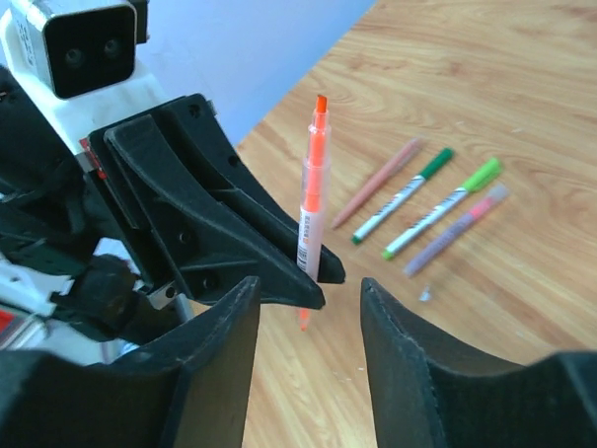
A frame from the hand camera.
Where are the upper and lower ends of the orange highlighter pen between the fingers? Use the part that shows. column 324, row 95 and column 305, row 279
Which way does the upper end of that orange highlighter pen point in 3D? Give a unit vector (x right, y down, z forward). (0.05, -0.77, -0.64)
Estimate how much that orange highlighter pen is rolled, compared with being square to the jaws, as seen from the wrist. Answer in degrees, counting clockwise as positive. 4
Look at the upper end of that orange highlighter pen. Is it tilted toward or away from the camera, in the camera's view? toward
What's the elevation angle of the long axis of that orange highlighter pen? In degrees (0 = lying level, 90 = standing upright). 51°
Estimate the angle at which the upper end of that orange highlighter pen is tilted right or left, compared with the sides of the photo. 6° right
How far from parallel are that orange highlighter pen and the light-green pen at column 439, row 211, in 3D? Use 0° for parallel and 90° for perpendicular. 52°
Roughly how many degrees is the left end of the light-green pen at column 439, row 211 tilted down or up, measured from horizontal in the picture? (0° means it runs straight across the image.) 39° down
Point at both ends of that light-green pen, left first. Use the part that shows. column 383, row 256 and column 500, row 162
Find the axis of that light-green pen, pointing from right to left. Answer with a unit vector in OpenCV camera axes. (-0.76, 0.64, 0.13)
